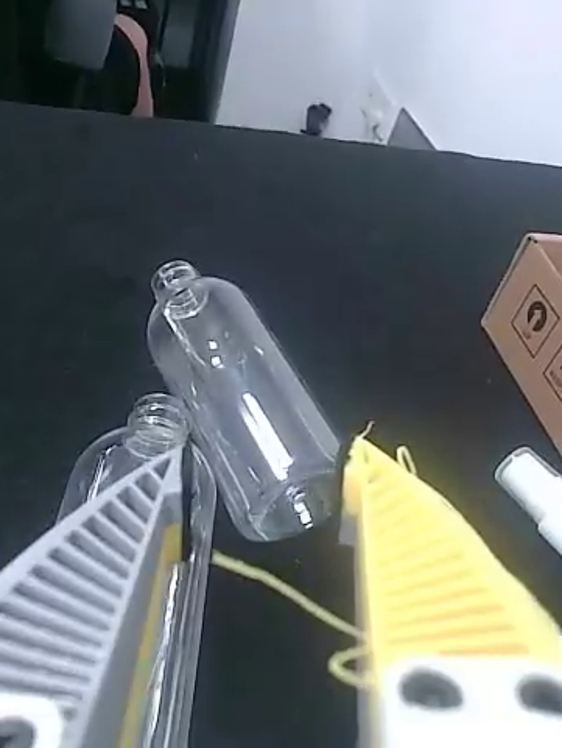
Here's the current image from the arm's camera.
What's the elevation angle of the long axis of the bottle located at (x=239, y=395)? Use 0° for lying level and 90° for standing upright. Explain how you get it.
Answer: Ends: upper (x=167, y=263); lower (x=310, y=527)
Axis, lower to upper (right, down, forward): (-0.44, -0.75, 0.49)
Up: (0.23, -0.68, -0.69)
Result: 4°.
